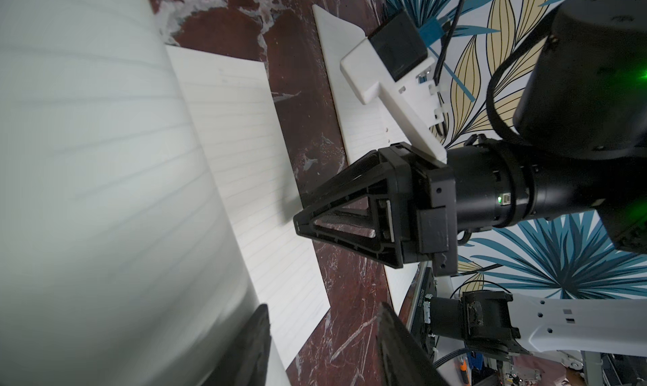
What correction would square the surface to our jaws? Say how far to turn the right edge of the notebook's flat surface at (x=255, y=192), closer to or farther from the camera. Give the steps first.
Normal (right, down, forward): (0.80, -0.11, -0.58)
Line between the fingertips: (1.00, 0.00, 0.00)
Result: turn it 53° closer to the camera
